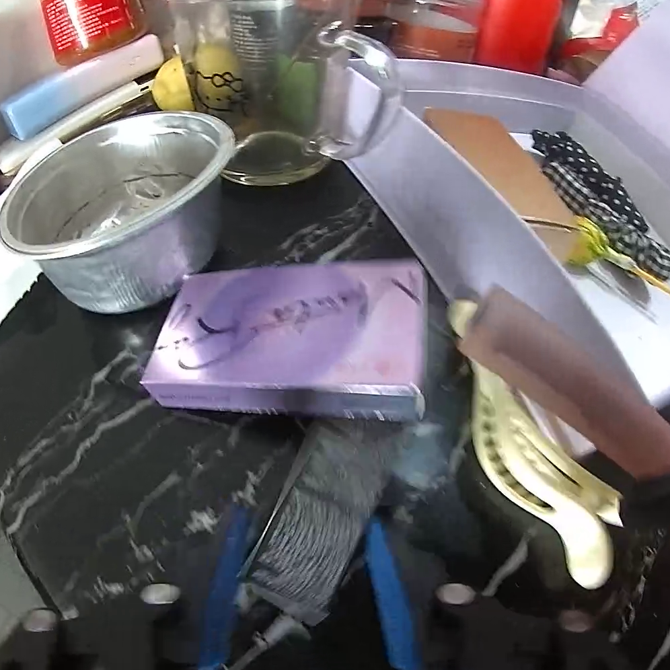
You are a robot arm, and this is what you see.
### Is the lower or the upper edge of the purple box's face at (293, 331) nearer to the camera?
lower

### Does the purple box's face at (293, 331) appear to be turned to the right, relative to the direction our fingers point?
no

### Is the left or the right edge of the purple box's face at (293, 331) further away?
left

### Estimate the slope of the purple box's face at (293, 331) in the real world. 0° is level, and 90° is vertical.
14 degrees

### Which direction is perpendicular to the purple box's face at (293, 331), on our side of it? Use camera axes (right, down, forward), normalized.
x=-0.16, y=-0.59, z=-0.79

